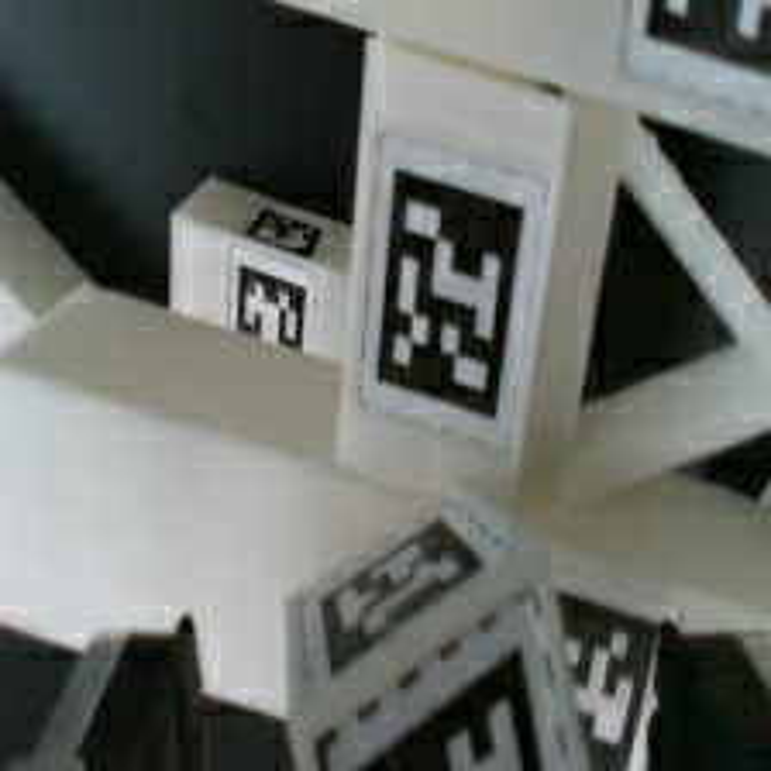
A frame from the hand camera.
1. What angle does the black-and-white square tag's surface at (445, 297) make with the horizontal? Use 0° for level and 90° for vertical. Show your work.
Normal (right, down, forward): [-0.09, 0.35, -0.93]
Up: [-0.09, 0.33, -0.94]
Result: 1°
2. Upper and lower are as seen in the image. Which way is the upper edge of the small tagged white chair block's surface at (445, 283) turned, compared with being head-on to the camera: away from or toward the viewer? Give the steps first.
Normal (right, down, forward): [-0.09, 0.35, -0.93]
Result: toward
